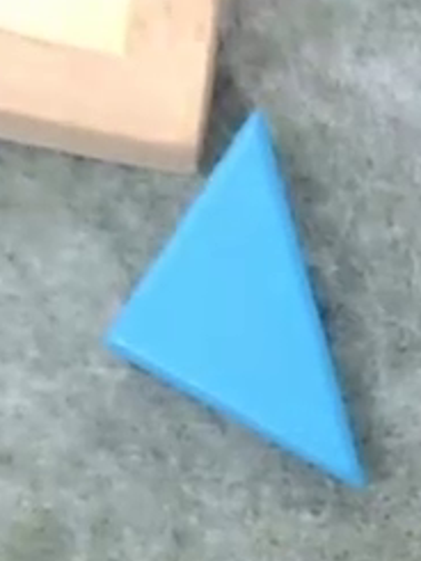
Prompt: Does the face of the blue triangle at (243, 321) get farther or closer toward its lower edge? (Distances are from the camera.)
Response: Closer.

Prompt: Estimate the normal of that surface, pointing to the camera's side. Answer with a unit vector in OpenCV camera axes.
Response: (-0.02, -0.25, -0.97)

